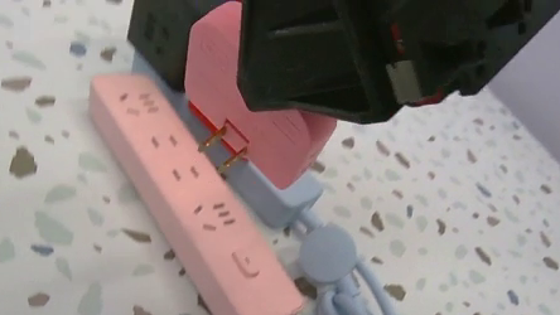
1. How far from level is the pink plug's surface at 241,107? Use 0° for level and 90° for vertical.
75 deg
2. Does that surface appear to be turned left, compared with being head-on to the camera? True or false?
true
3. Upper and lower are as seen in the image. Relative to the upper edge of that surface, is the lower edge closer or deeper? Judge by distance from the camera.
deeper
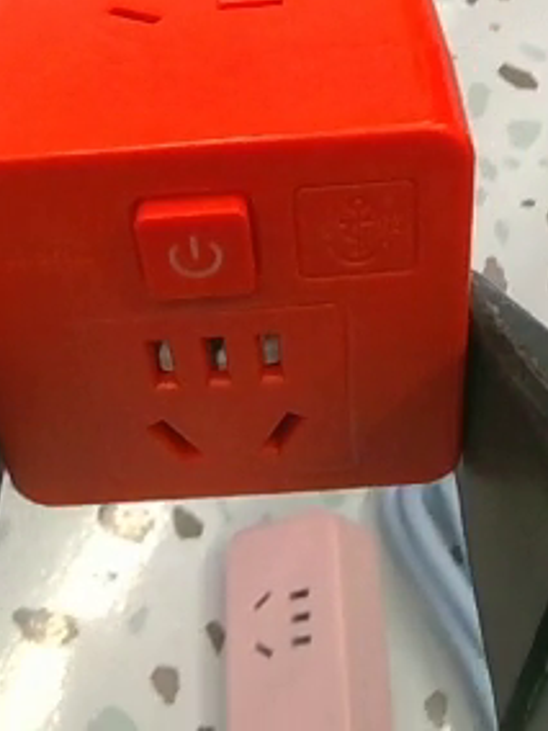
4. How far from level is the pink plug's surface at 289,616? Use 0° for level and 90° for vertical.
47 deg
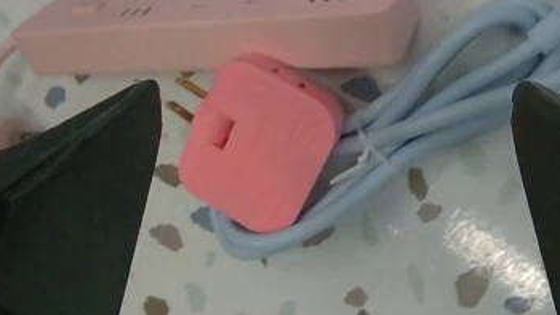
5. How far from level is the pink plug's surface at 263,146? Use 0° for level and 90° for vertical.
17 deg
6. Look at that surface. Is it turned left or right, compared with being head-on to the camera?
left
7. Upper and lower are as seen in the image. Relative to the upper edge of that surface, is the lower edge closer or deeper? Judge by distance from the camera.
deeper
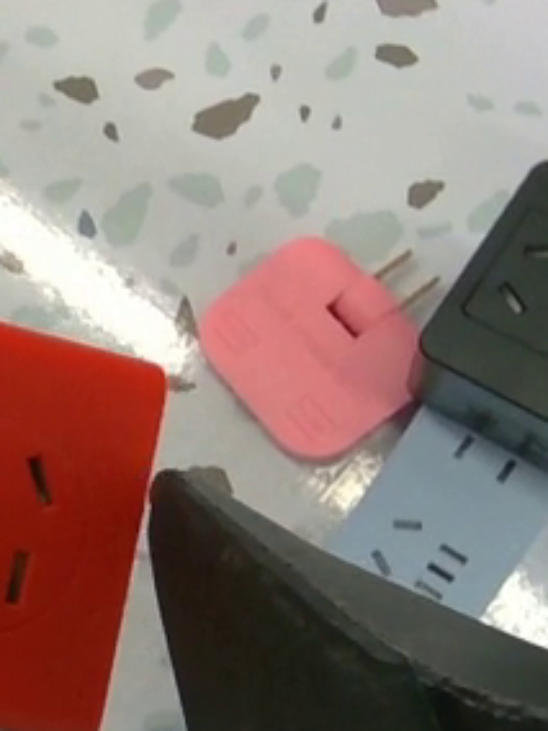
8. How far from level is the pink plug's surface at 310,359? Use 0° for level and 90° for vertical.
1 deg
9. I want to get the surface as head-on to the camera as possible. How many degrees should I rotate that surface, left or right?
turn it right by 1 deg
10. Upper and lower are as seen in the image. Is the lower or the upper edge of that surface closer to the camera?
the lower edge
